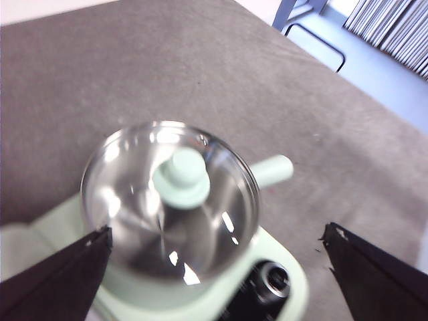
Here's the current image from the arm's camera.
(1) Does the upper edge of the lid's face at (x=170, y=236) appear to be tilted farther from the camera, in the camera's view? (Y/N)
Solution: Y
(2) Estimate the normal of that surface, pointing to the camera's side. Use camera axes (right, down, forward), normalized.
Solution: [0.24, -0.65, -0.72]
